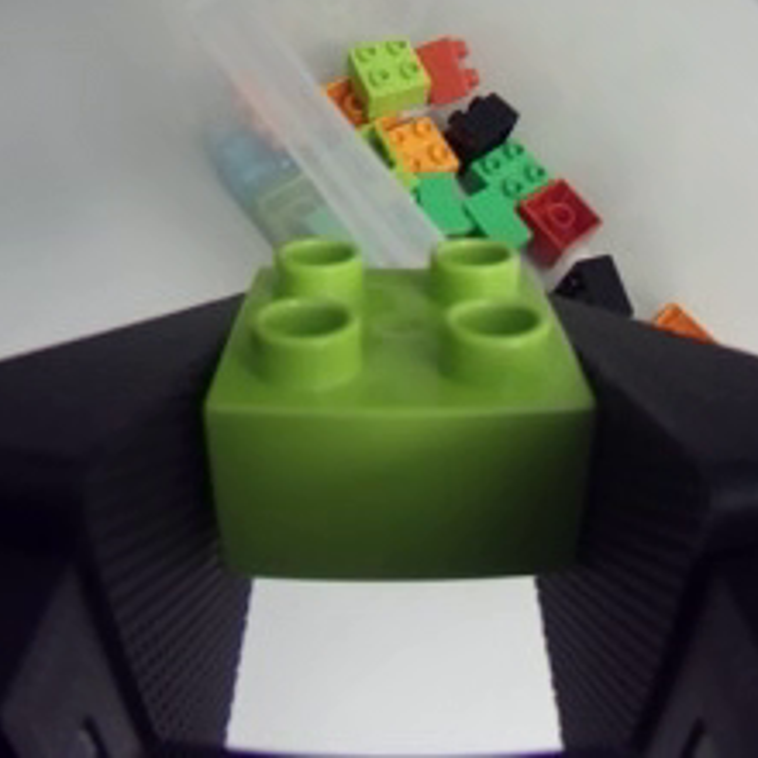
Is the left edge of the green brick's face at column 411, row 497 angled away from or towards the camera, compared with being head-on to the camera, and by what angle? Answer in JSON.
{"direction": "towards", "degrees": 6}
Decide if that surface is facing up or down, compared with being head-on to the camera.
down
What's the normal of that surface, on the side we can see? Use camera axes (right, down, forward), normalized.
[0.04, 0.49, -0.87]
